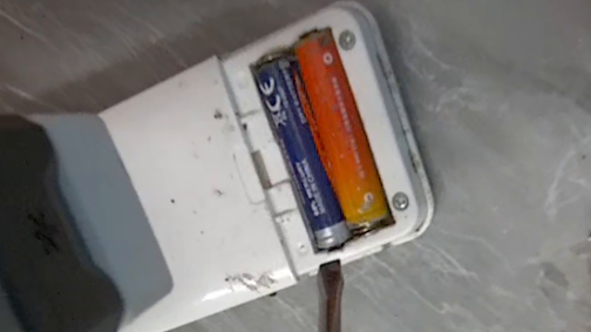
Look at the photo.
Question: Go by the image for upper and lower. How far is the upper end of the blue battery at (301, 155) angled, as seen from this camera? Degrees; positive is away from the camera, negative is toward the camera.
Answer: 2

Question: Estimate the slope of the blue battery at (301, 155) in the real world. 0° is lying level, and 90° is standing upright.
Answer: 4°.

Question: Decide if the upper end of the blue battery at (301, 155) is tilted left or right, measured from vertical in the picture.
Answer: Left.

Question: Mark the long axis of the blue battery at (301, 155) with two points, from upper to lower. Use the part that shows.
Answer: (267, 57) and (334, 248)

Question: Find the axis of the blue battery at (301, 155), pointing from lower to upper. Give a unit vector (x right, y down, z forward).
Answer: [-0.35, -0.94, 0.03]

